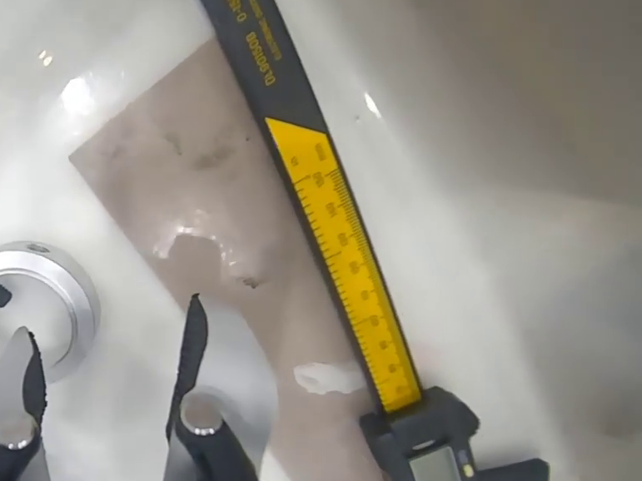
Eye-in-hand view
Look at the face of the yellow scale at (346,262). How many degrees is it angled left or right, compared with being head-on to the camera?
right by 26 deg

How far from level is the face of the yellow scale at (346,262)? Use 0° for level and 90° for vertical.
3 deg

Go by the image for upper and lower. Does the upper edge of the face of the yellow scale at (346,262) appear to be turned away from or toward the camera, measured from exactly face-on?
toward

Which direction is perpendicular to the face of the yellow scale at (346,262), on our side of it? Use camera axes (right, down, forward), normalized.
(0.38, 0.18, -0.91)

